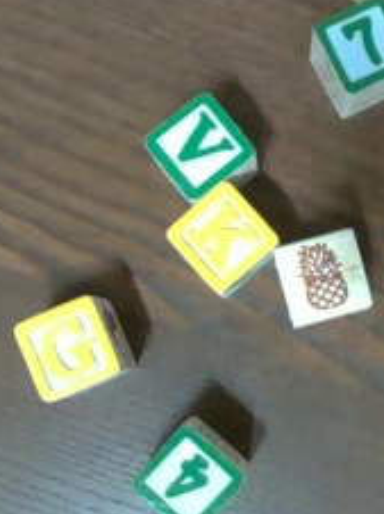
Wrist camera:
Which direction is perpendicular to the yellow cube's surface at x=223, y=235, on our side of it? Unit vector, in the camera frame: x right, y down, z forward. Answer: (-0.08, -0.08, -0.99)
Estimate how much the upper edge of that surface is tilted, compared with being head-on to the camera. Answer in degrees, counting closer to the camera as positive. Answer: -6
